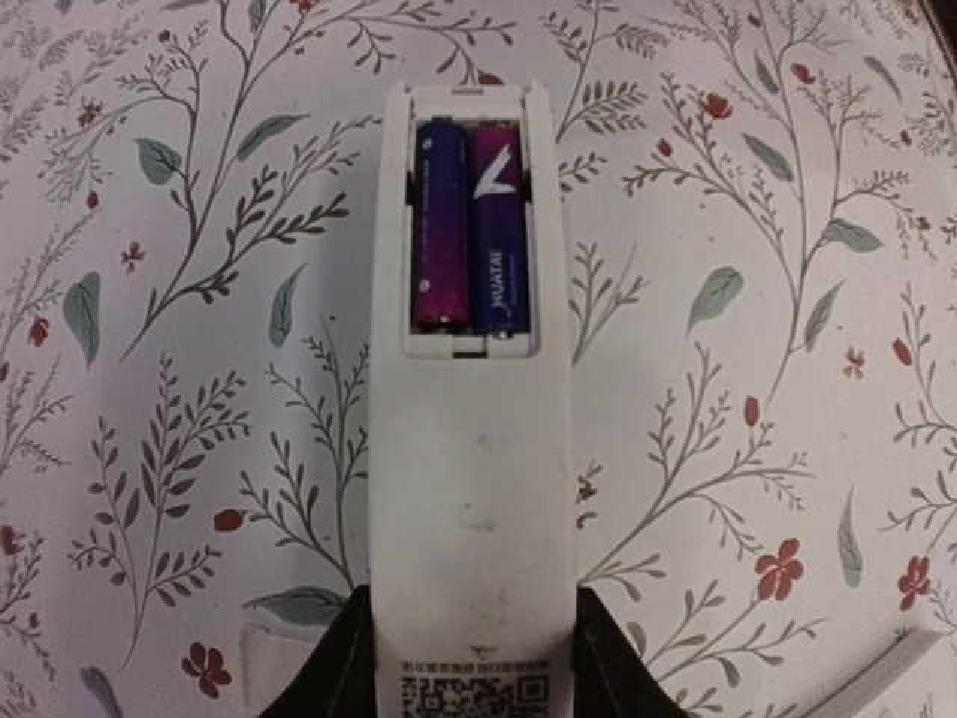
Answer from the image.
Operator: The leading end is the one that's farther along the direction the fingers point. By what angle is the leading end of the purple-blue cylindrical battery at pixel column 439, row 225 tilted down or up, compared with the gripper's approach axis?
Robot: 54° up
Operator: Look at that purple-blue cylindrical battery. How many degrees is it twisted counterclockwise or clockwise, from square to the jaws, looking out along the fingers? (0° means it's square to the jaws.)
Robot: 2° counterclockwise
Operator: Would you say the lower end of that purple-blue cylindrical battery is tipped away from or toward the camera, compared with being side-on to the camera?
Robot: toward the camera
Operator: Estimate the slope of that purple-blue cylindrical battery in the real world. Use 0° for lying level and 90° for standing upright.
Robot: 1°
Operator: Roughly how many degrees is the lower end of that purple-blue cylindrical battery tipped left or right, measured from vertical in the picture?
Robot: 0°
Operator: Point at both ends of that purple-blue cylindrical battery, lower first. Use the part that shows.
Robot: column 441, row 330 and column 439, row 120
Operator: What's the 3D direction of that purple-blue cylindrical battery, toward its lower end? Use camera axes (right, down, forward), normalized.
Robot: x=0.03, y=0.98, z=-0.18
